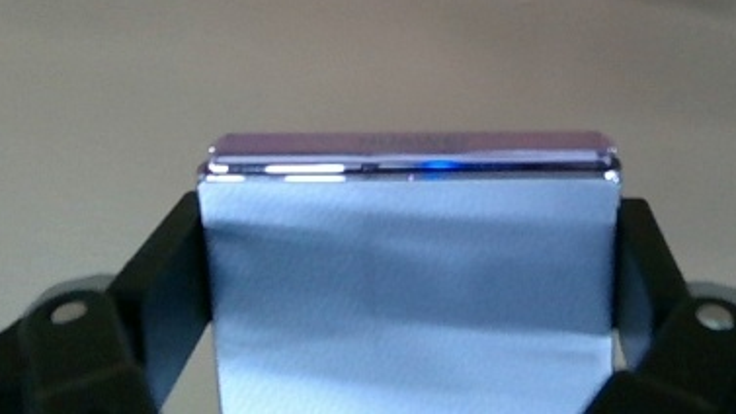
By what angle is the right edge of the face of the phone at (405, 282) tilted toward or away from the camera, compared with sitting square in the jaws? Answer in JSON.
{"direction": "toward", "degrees": 1}
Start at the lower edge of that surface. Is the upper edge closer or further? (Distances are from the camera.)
Closer.
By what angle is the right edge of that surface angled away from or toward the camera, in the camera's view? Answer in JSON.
{"direction": "toward", "degrees": 6}
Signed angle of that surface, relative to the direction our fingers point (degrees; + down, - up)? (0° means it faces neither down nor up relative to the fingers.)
3
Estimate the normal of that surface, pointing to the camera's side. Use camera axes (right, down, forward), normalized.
(-0.13, 0.47, -0.87)
